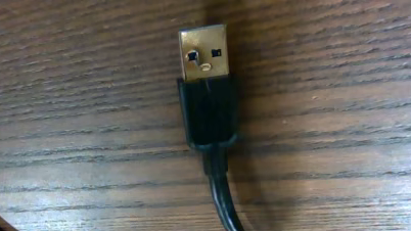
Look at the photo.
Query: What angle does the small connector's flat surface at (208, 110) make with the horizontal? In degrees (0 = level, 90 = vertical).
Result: 13 degrees
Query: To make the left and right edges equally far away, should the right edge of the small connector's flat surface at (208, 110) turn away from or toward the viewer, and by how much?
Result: 0 degrees
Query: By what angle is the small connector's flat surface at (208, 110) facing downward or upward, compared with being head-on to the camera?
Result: downward by 13 degrees
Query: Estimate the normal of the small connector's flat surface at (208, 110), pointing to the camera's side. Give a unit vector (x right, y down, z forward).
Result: x=0.00, y=0.23, z=-0.97
